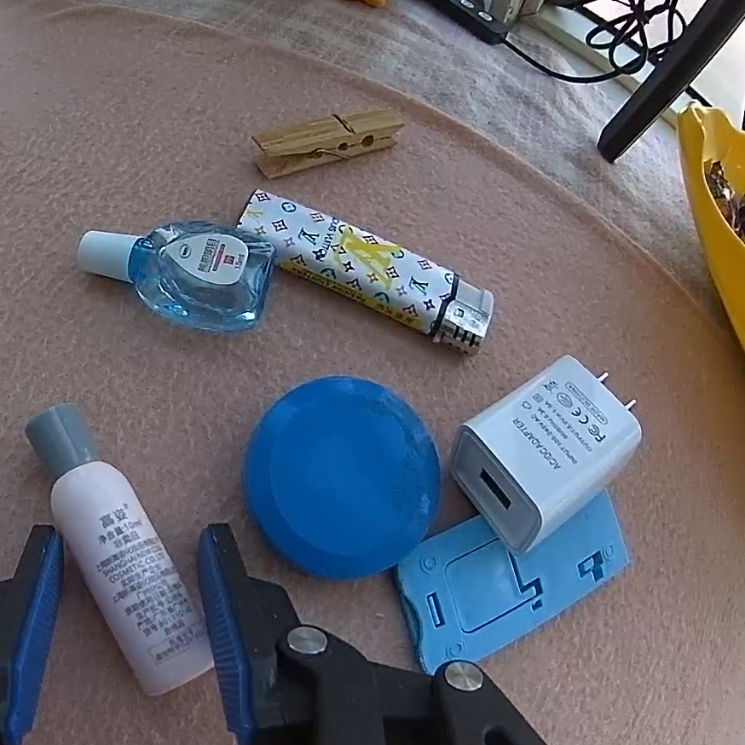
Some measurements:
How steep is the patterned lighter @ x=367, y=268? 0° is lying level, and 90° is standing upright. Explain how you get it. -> Ends: right x=487, y=332; left x=242, y=213
Axis, left to right (right, down, forward): [0.89, 0.44, 0.12]
Up: [0.30, -0.40, -0.87]
Result: 0°
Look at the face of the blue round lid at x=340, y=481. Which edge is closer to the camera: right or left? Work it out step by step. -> Normal (right, down, forward): [0.28, -0.39, -0.88]
Result: left
